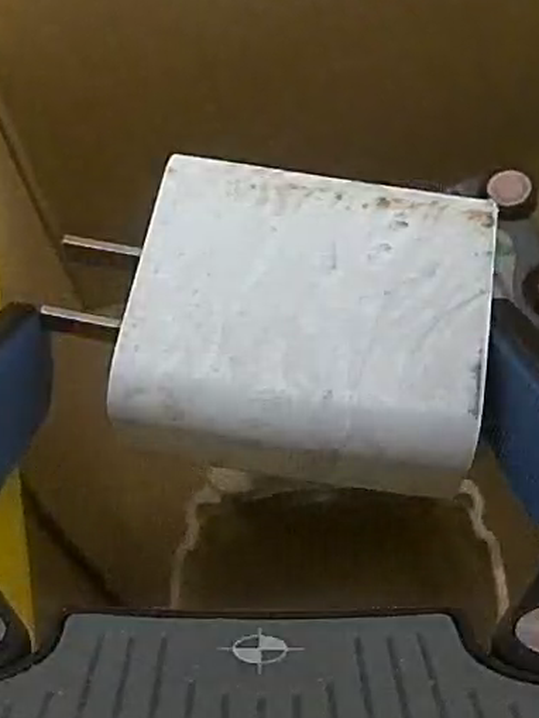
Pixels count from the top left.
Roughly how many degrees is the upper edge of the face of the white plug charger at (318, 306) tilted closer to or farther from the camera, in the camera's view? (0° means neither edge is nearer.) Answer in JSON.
{"direction": "farther", "degrees": 26}
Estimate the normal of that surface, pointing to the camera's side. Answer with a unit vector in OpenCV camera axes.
x=0.01, y=-0.39, z=-0.92
